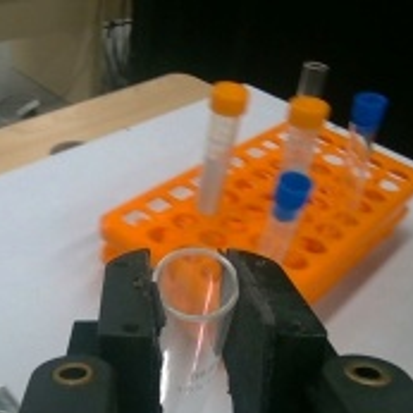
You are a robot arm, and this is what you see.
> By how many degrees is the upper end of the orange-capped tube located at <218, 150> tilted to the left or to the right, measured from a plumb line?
Left by 1 degree
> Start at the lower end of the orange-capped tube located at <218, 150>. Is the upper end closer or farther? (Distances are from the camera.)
Closer
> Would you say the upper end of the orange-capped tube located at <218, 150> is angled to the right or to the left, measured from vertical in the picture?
Right
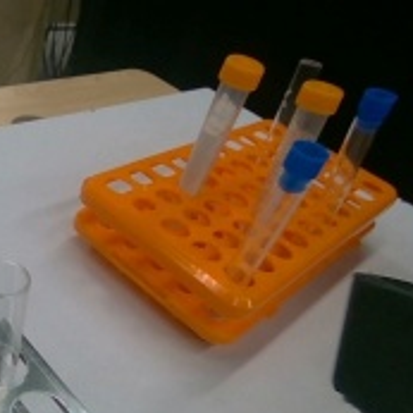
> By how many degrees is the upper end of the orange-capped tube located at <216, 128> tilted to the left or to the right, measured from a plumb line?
0 degrees
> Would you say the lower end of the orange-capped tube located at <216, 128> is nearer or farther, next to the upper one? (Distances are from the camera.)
Farther
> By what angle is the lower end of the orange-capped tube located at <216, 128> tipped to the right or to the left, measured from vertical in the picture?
Left by 25 degrees
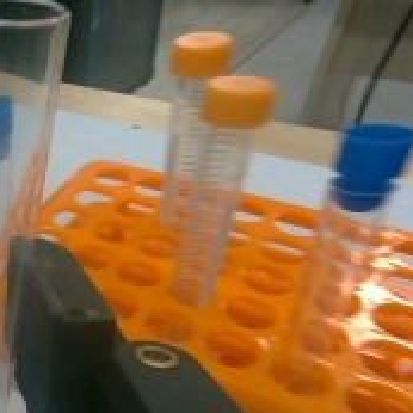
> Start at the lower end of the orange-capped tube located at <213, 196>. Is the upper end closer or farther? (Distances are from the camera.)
Closer
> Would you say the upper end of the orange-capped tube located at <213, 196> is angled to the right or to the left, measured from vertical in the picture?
Right
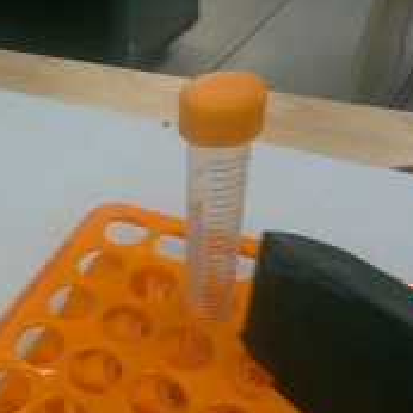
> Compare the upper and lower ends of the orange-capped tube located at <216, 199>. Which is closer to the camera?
Upper
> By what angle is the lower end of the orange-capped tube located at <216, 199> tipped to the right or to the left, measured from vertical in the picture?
Left by 4 degrees
